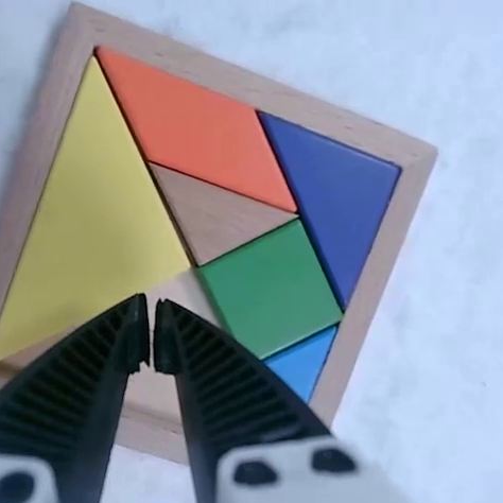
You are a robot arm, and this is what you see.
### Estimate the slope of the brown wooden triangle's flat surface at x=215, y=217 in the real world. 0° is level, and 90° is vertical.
1°.

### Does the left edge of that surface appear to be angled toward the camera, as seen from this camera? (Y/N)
Y

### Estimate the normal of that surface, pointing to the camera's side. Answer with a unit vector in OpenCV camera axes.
[0.23, 0.03, -0.97]

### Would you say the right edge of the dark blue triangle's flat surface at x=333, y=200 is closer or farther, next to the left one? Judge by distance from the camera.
Farther.

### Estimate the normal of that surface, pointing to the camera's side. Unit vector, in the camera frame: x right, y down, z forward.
[0.25, 0.02, -0.97]

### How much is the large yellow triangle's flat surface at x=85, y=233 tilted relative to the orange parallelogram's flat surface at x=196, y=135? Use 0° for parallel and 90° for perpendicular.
3°.

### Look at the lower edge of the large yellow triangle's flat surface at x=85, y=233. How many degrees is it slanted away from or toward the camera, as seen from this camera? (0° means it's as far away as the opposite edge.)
Away by 2°.

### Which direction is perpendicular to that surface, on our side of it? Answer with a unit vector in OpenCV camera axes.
[0.20, 0.07, -0.98]

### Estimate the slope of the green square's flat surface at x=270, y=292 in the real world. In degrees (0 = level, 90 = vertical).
2°.

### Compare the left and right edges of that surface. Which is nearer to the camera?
Left.

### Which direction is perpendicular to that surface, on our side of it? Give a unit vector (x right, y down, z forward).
[0.24, 0.04, -0.97]

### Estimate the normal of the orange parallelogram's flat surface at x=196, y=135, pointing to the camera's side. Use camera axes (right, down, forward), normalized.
[0.23, 0.03, -0.97]

